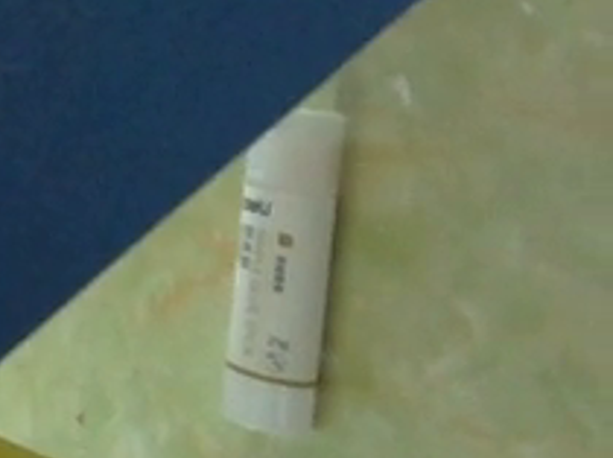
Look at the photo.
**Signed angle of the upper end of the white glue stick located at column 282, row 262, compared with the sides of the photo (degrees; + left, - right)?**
-5

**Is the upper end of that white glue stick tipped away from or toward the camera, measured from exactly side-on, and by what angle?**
5 deg toward

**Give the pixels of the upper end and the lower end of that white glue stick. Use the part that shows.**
column 295, row 98 and column 268, row 433

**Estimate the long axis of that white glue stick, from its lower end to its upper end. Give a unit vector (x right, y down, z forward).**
(0.12, -0.99, -0.07)

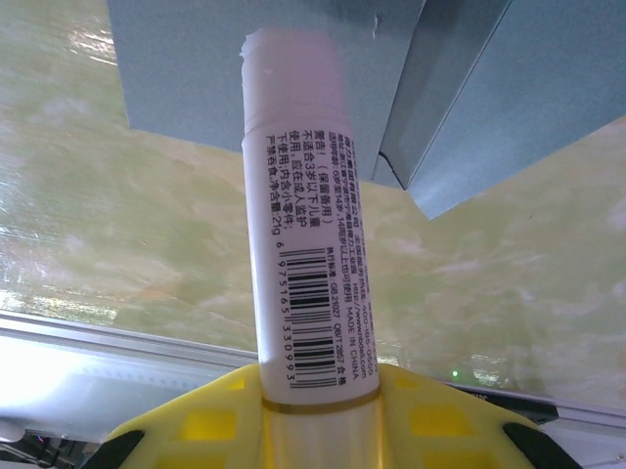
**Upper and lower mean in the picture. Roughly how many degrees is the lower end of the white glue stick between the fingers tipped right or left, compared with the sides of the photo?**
6 deg right

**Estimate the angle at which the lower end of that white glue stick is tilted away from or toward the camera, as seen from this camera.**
8 deg toward

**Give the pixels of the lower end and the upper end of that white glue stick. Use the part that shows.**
column 326, row 410 and column 288, row 27

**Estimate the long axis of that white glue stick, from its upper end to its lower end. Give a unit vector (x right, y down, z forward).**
(0.10, 0.99, -0.08)

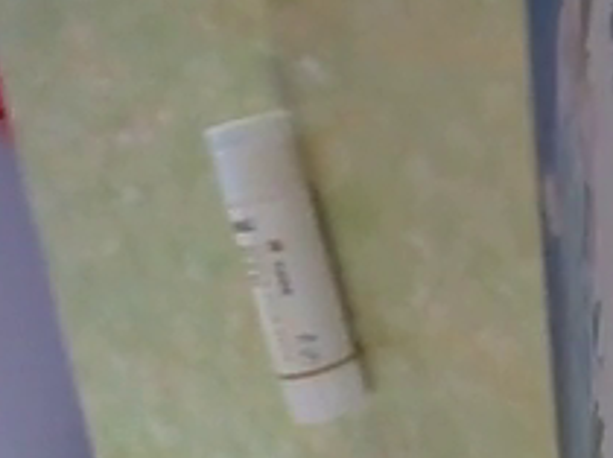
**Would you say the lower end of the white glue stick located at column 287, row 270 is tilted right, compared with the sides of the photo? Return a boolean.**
True

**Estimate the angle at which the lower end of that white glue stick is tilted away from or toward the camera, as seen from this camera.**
6 deg away

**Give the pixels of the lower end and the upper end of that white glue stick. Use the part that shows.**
column 329, row 420 and column 245, row 118

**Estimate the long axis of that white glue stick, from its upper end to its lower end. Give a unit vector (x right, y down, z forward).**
(0.26, 0.96, 0.07)

